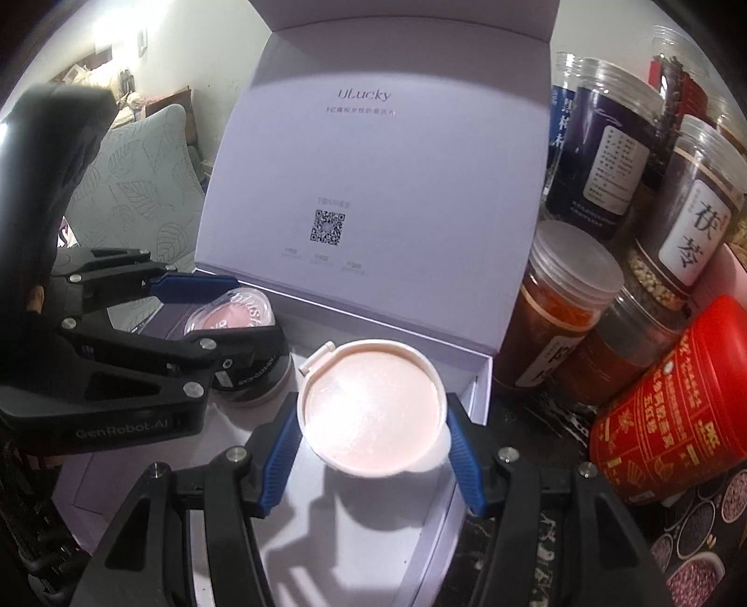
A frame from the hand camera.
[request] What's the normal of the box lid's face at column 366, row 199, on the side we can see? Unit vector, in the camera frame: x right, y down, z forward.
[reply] x=-0.26, y=0.13, z=-0.96
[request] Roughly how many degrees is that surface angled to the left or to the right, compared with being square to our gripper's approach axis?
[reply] 16 degrees left
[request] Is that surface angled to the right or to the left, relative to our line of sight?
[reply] left
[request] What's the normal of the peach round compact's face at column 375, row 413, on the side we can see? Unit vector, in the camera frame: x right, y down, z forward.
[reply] x=0.00, y=-0.65, z=-0.76
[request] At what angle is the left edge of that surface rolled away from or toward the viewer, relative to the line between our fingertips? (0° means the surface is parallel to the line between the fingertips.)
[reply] 0 degrees
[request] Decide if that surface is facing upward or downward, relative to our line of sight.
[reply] up
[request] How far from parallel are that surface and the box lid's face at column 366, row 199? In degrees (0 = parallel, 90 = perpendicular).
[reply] 50 degrees
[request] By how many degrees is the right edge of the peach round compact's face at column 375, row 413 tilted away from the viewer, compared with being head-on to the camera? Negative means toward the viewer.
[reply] 1
